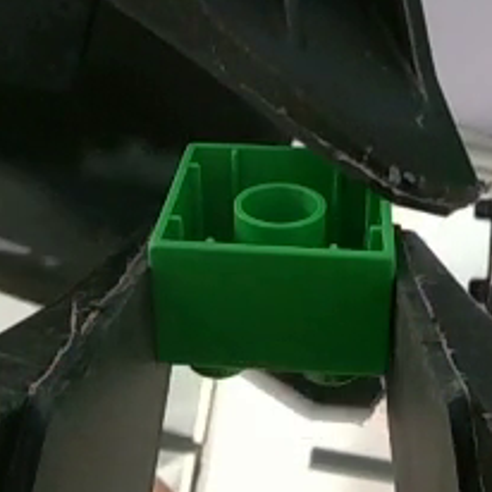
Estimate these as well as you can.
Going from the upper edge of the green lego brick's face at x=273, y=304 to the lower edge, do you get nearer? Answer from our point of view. No.
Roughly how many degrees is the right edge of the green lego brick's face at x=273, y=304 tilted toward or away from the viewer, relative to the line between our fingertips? Toward the viewer by 3°.
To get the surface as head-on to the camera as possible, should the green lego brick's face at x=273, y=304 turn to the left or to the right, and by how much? Turn it to the right by 7°.
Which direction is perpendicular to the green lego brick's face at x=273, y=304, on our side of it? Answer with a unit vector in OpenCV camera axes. [-0.12, 0.57, -0.82]
